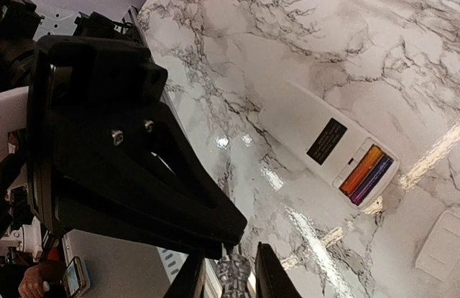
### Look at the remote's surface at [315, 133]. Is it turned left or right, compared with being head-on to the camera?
left

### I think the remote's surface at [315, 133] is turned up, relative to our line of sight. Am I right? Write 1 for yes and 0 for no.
1

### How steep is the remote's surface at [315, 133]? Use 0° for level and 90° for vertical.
1°

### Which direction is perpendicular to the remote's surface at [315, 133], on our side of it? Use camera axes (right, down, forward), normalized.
x=-0.59, y=-0.17, z=-0.79

